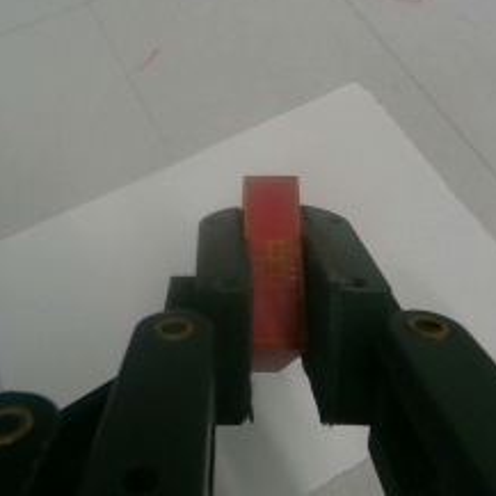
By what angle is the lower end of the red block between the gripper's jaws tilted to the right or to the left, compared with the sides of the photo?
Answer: 4 degrees right
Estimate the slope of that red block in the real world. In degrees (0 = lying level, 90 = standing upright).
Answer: 1 degree
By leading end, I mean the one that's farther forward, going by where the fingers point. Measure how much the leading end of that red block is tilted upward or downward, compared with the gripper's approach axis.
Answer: 46 degrees up
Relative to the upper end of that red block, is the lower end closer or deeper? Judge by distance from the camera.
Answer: closer
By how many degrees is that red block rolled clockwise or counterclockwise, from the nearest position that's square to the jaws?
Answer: 2 degrees CCW
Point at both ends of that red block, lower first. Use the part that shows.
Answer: (283, 371) and (270, 176)
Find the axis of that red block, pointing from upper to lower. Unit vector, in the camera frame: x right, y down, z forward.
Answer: [0.04, 0.92, -0.39]
